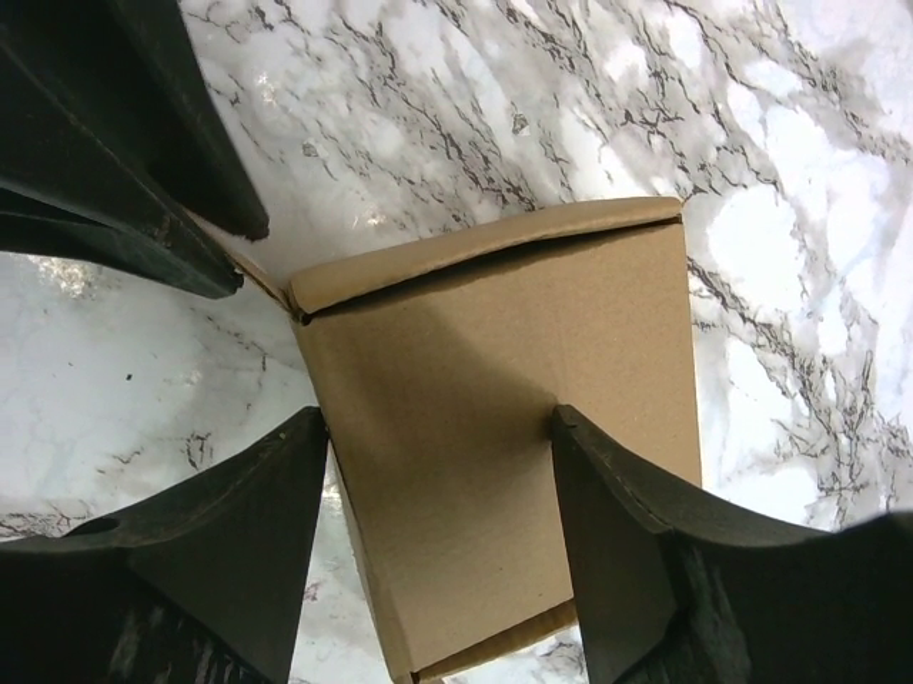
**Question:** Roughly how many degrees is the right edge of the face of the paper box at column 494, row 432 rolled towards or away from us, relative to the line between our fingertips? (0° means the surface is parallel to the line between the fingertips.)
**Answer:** 22° away from us

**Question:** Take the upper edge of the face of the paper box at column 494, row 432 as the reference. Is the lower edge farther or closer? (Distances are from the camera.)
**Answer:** Farther

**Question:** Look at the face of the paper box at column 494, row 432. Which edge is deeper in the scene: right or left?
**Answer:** The right edge

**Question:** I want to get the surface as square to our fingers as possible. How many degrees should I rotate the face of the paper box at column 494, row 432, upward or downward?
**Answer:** Turn it 34° downward

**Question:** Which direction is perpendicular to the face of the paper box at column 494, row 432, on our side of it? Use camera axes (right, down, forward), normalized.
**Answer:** (0.37, 0.24, -0.90)

